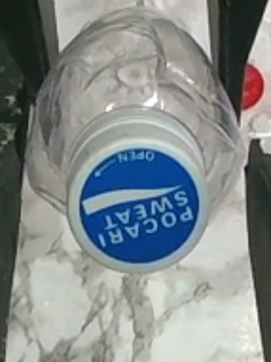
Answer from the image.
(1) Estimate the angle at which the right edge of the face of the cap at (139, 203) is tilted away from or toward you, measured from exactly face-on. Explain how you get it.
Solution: Normal (right, down, forward): (0.01, 0.34, -0.94)
Result: 1° away from me
